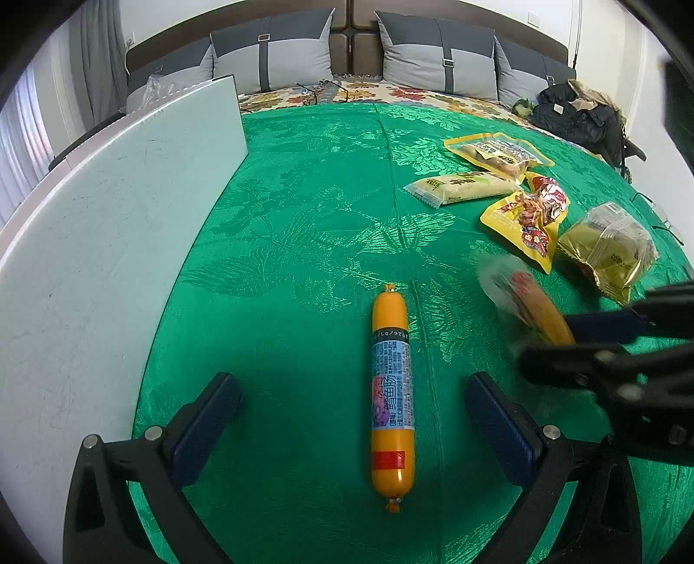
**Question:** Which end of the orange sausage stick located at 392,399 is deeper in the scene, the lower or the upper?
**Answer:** Upper.

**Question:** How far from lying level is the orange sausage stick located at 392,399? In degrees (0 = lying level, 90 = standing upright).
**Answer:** 1 degree.

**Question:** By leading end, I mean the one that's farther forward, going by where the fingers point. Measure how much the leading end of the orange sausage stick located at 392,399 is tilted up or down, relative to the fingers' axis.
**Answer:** Up by 40 degrees.

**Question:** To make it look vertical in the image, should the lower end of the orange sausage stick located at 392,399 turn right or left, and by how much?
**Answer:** Turn it left by 1 degree.

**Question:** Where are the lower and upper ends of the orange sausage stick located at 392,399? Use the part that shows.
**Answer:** 390,513 and 388,284

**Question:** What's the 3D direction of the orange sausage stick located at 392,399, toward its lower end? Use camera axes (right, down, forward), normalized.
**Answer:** x=-0.05, y=0.78, z=-0.62

